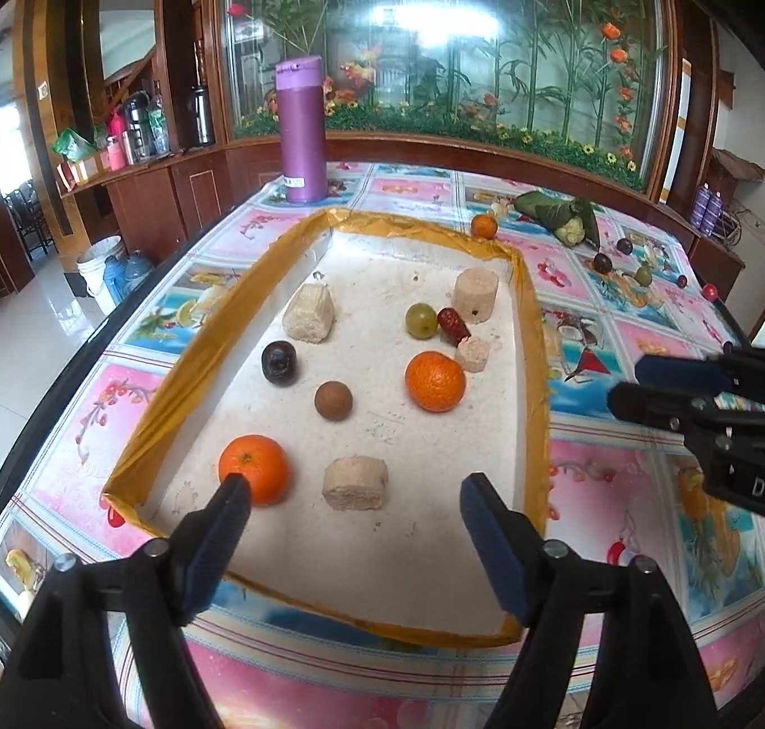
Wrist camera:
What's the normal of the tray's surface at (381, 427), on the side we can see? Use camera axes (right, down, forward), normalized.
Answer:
(0.05, -0.69, -0.72)
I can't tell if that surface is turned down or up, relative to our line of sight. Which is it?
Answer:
Up.
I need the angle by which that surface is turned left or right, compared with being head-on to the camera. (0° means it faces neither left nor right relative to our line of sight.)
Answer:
4 deg right.
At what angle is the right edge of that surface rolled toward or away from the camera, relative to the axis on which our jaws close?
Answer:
1 deg toward.
